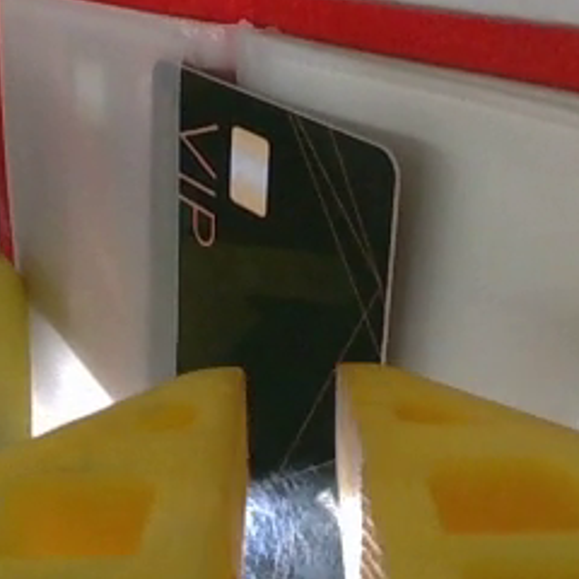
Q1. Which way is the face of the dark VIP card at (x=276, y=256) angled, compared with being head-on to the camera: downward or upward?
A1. downward

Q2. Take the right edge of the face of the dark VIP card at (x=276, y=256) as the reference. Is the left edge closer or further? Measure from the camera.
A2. further

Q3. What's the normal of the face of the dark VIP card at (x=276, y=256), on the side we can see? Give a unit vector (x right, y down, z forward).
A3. x=-0.70, y=0.27, z=-0.66

